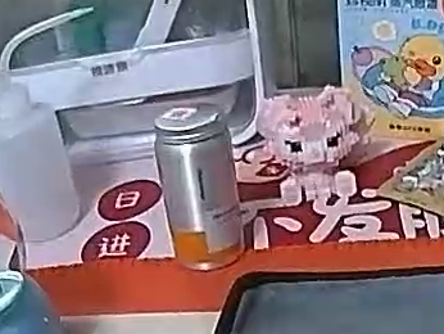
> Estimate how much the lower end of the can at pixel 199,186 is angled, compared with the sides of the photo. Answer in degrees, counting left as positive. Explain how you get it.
Ends: lower 215,266; upper 184,105
Result: -11
